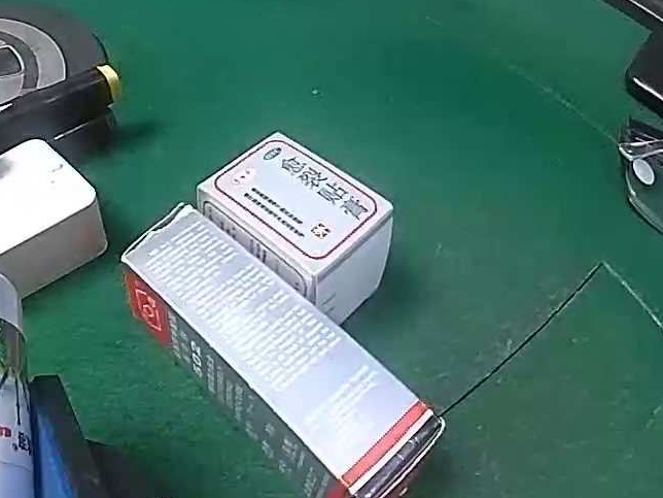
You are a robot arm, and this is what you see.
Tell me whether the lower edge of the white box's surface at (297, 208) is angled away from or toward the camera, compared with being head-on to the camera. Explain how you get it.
Normal (right, down, forward): x=0.08, y=-0.65, z=-0.76
Result: toward

